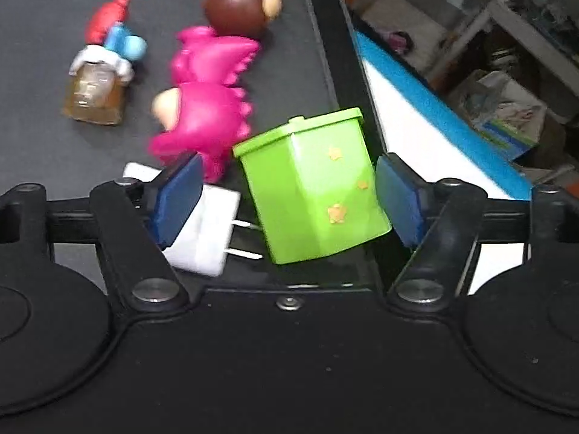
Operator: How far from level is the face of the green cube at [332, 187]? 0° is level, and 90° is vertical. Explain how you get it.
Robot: Normal (right, down, forward): [0.22, 0.04, -0.97]
Up: [0.18, -0.11, -0.98]
Result: 9°
